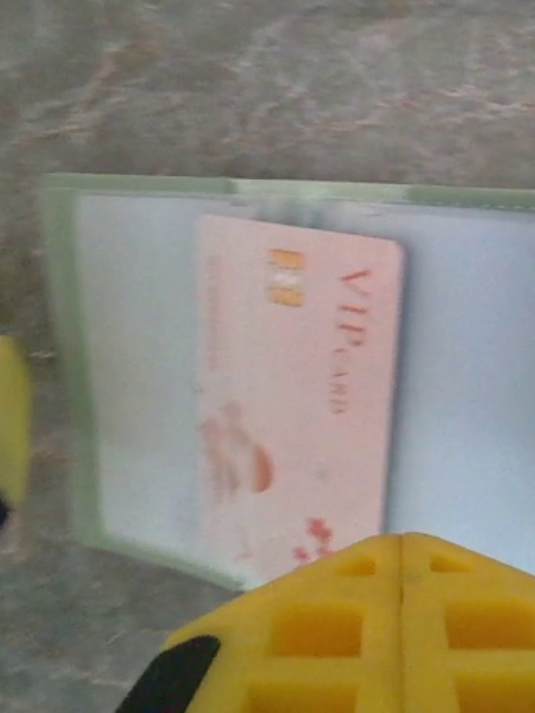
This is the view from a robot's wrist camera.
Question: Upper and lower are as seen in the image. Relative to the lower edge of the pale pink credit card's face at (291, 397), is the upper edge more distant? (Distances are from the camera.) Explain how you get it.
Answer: Normal (right, down, forward): [-0.60, 0.21, -0.77]
Result: no

